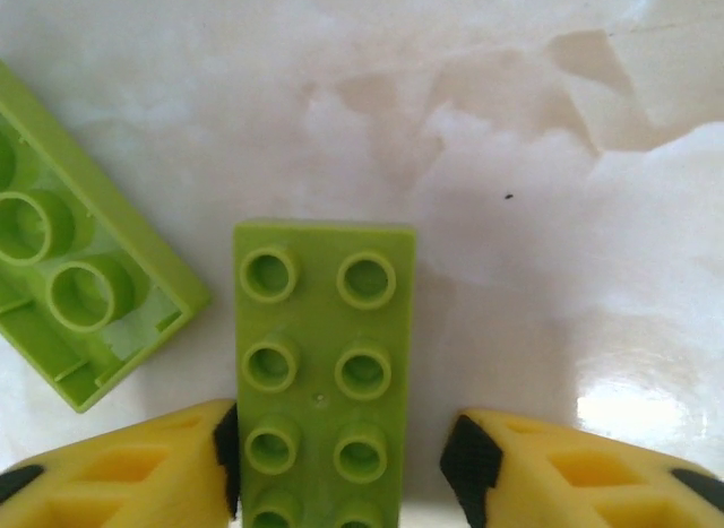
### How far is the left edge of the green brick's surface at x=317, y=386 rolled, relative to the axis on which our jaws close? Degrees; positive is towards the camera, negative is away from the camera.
-4

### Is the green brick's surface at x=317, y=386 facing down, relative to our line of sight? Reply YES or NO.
YES

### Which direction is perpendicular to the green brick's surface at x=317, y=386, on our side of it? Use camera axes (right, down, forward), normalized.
x=-0.05, y=0.22, z=-0.97

